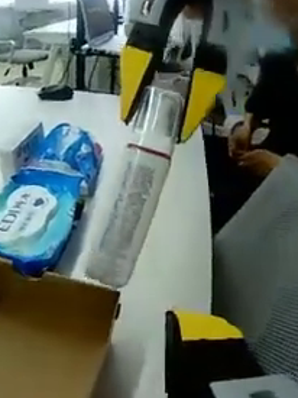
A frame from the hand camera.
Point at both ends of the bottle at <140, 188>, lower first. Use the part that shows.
<107, 285> and <165, 89>
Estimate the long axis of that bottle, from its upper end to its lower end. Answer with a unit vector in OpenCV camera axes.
(-0.29, 0.96, -0.03)
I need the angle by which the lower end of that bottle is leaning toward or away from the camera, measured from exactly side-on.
Toward the camera by 3 degrees
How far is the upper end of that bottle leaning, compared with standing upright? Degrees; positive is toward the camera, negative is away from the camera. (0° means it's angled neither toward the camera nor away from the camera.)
-39
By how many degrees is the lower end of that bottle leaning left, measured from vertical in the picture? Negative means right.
17
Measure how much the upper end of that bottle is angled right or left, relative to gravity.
Right by 10 degrees
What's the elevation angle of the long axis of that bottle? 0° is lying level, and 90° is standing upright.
50 degrees
